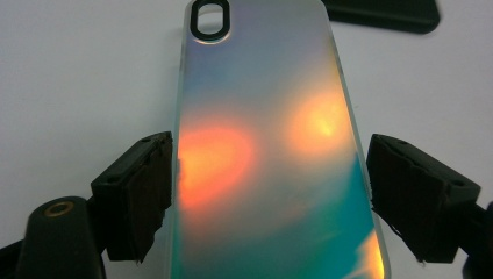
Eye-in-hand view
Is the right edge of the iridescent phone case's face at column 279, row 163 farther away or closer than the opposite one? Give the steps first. Normal (right, down, forward): [0.08, -0.40, -0.91]
Result: Farther away.
